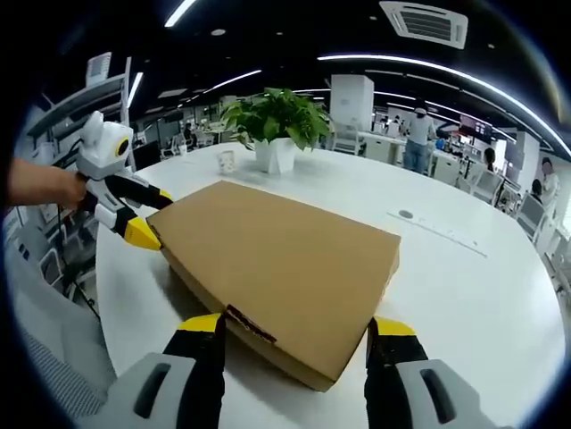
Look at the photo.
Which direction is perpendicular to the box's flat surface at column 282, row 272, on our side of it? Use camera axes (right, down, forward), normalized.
[-0.04, -0.86, -0.50]
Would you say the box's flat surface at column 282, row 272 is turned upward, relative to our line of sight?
Yes
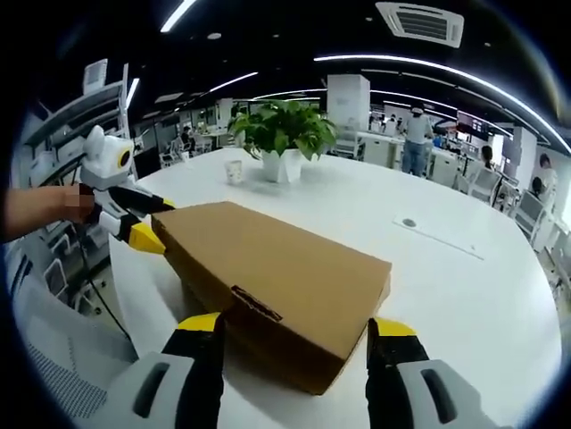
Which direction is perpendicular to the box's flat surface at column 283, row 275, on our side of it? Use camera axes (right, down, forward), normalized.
[0.08, -0.94, -0.34]
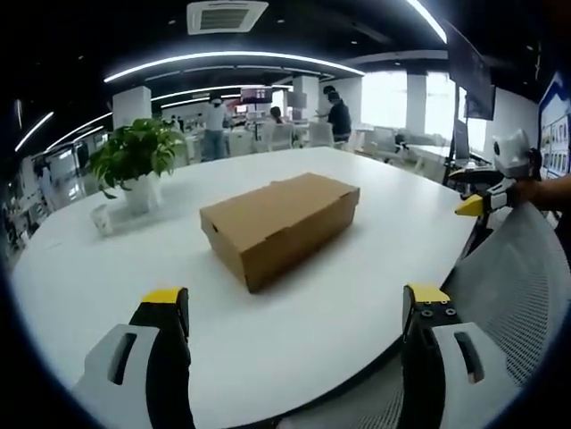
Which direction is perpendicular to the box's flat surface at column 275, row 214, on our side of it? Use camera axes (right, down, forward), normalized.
[-0.03, -0.86, -0.51]
